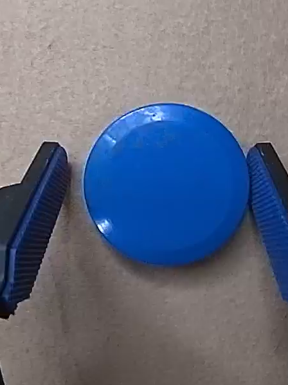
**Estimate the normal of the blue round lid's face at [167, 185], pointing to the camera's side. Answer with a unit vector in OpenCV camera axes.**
x=-0.07, y=0.10, z=-0.99

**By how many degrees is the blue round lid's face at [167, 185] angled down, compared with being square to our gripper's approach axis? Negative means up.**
-30

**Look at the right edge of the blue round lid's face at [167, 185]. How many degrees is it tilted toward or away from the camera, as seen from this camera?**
toward by 1°

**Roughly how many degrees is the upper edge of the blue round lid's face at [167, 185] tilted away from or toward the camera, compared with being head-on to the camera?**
toward by 5°

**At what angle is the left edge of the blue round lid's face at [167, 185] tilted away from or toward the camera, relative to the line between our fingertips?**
away by 3°

